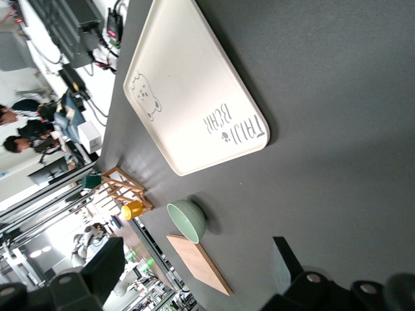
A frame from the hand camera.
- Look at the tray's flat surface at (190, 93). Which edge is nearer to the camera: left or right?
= the right edge
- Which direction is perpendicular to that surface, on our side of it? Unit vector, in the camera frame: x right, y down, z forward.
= (-0.72, 0.50, -0.48)
